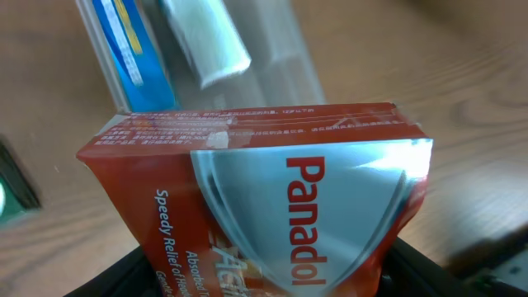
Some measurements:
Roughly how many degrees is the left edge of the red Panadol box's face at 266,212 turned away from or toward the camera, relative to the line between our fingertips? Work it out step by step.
Normal (right, down, forward): x=0.00, y=0.41, z=-0.91
Line between the fingertips: x=1.00, y=0.01, z=0.00
Result: 1 deg toward.
